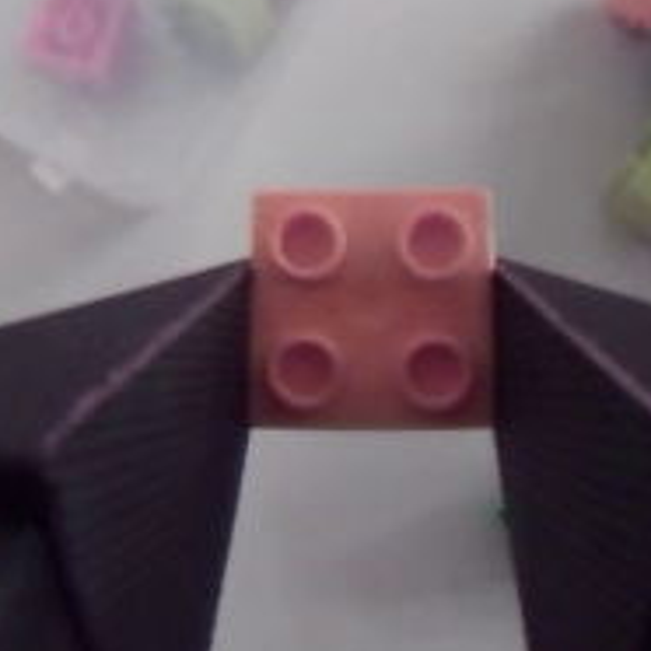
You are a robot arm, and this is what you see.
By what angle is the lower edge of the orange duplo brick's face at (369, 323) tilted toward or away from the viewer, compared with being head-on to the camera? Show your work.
Normal (right, down, forward): x=-0.10, y=0.03, z=-0.99
Result: 2 degrees away from the viewer
